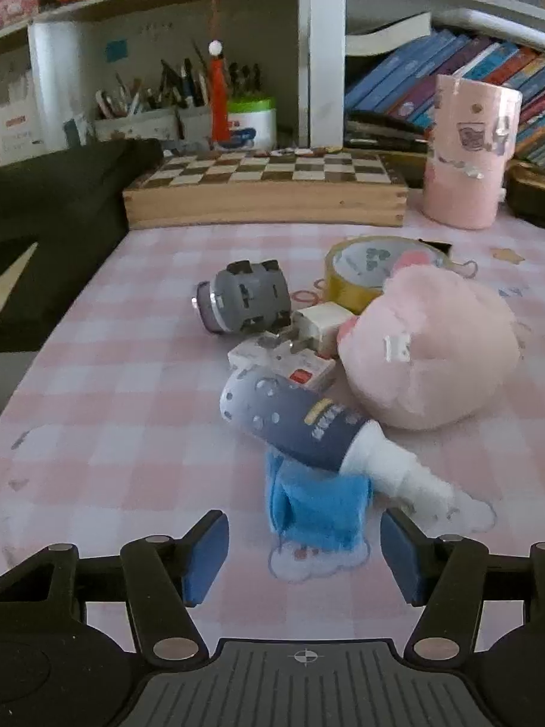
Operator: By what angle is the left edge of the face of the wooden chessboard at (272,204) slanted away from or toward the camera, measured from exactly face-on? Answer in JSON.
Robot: {"direction": "away", "degrees": 6}
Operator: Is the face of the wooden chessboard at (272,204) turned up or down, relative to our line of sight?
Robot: down
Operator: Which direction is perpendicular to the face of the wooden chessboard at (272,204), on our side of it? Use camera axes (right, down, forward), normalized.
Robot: x=-0.09, y=0.55, z=-0.83
